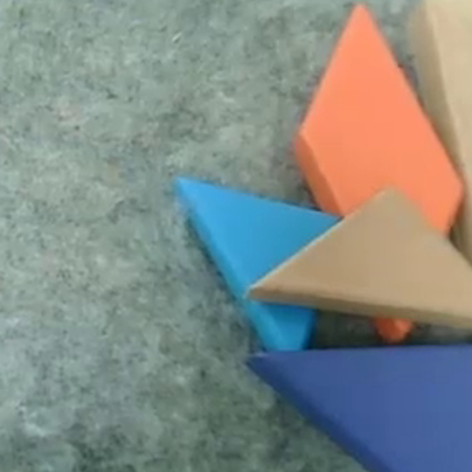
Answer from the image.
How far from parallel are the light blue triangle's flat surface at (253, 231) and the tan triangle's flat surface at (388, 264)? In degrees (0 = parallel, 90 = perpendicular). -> 2 deg.
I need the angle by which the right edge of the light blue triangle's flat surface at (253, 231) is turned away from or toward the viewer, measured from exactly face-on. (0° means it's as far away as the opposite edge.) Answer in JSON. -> {"direction": "away", "degrees": 18}
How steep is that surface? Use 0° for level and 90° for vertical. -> 5 deg.
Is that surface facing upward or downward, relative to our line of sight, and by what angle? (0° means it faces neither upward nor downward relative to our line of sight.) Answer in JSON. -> {"direction": "up", "degrees": 29}
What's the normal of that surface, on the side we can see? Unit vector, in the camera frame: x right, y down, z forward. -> x=0.25, y=-0.46, z=-0.85
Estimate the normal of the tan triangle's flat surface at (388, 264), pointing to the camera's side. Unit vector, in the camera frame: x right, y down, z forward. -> x=0.22, y=-0.46, z=-0.86
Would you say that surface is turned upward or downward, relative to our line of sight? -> Up.
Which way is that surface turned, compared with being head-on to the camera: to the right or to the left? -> Right.
